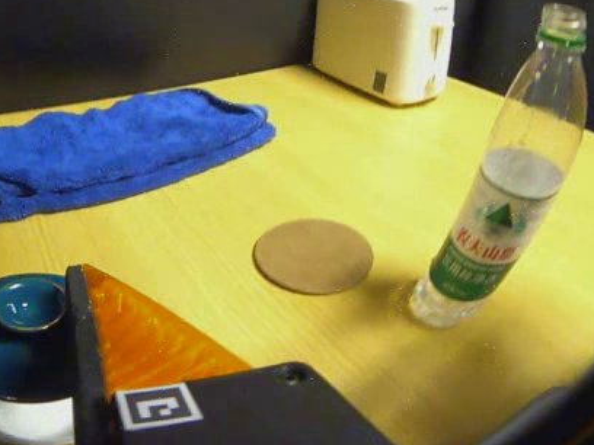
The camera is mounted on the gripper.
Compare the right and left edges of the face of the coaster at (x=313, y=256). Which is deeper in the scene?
The right edge.

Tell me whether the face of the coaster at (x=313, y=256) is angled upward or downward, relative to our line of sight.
Upward.

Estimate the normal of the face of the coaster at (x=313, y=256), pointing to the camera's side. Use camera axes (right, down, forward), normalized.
x=0.19, y=-0.77, z=-0.60

